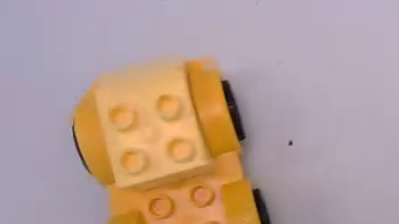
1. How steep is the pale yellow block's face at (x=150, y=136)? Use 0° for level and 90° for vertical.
2 deg
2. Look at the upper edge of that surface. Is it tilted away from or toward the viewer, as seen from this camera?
away from the viewer
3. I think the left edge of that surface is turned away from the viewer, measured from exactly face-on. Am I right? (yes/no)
yes
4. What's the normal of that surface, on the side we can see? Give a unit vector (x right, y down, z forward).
x=-0.14, y=-0.24, z=-0.96
